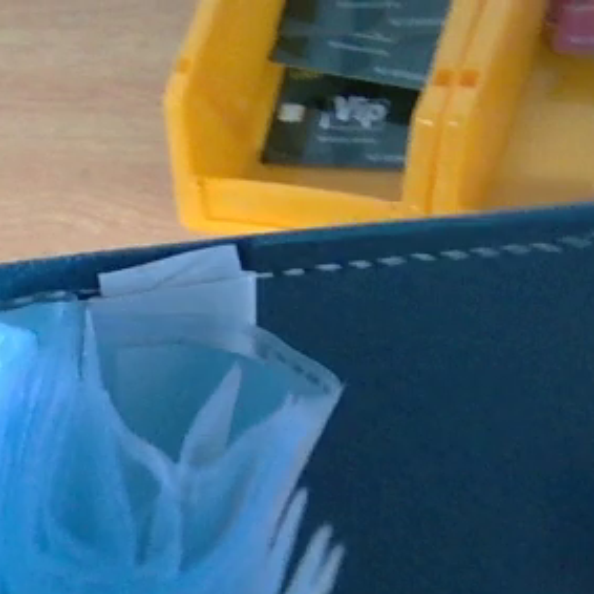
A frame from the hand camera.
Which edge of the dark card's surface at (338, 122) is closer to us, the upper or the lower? The lower edge
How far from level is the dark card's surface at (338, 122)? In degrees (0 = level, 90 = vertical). 2°
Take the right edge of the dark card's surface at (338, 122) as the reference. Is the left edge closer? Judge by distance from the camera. Nope
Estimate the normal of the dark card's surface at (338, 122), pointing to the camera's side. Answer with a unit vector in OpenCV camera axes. [-0.28, -0.27, -0.92]
